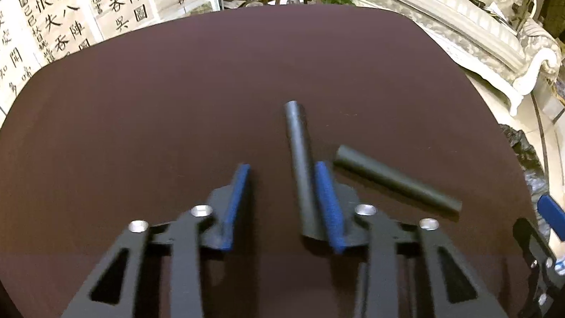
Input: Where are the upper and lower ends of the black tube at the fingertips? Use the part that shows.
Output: column 293, row 100 and column 312, row 241
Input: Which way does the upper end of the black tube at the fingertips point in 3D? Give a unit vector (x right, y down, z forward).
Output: (-0.08, -0.88, 0.47)
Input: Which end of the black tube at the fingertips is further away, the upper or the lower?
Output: The upper end
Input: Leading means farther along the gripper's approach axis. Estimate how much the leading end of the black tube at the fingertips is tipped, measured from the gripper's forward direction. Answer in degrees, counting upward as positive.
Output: 35
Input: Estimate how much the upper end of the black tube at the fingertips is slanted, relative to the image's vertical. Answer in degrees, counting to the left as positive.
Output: 8
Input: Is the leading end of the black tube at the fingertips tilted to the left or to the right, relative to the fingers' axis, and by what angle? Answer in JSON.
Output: {"direction": "left", "degrees": 5}
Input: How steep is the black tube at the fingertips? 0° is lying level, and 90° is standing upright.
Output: 0 degrees
